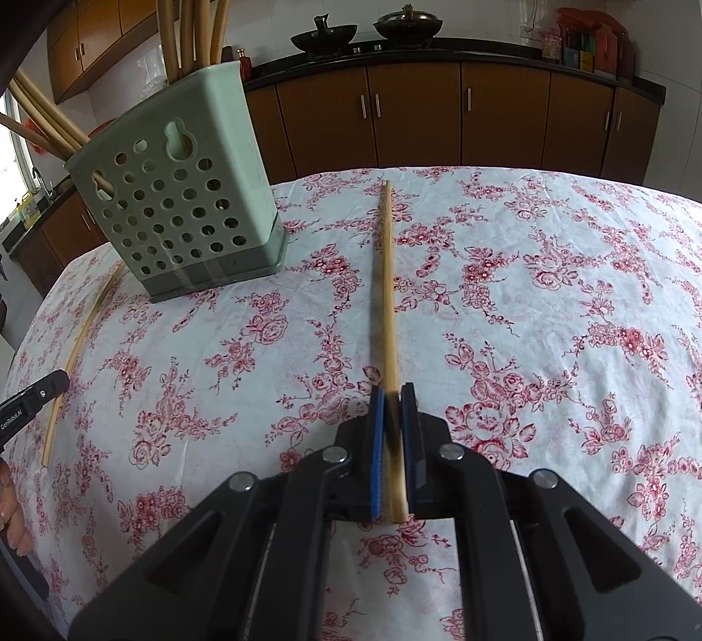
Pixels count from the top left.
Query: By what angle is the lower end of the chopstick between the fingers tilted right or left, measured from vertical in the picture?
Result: right by 2 degrees
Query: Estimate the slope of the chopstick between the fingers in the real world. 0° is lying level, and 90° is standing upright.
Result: 0 degrees
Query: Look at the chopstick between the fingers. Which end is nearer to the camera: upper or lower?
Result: lower
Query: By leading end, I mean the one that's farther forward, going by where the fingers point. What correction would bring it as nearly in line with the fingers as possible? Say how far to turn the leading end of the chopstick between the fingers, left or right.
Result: turn it right by 2 degrees
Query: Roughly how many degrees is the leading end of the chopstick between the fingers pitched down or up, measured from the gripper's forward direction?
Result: up by 35 degrees
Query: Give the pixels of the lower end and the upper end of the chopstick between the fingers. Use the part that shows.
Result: 396,523 and 385,180
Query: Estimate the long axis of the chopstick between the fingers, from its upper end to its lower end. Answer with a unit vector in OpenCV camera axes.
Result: x=-0.06, y=0.76, z=-0.64
